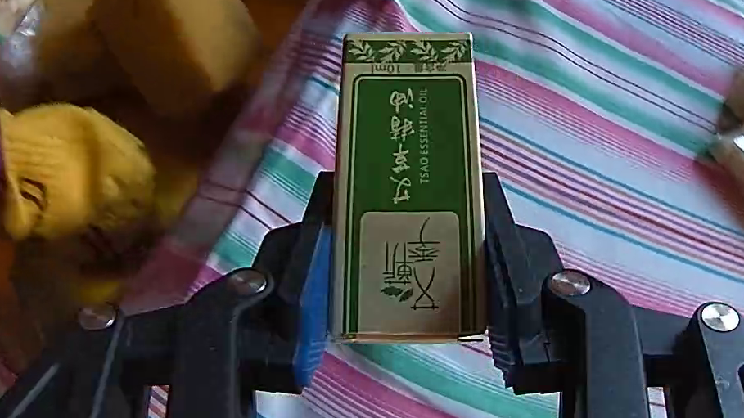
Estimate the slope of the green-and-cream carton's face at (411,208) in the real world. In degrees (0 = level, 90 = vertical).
17°
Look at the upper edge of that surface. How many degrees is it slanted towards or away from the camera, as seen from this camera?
Away from the camera by 13°
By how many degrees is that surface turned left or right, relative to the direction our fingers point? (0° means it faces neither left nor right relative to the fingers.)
Left by 4°
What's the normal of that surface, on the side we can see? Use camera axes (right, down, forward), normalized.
[-0.10, -0.22, -0.97]
